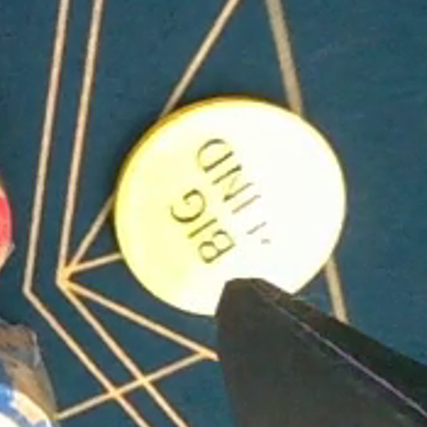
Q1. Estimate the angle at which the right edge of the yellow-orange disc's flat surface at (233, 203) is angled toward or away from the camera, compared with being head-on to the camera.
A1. Away from the camera by 16°.

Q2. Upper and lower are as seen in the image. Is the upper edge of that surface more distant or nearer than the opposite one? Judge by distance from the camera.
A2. Nearer.

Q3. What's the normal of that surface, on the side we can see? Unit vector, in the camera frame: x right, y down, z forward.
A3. x=0.24, y=0.32, z=-0.92

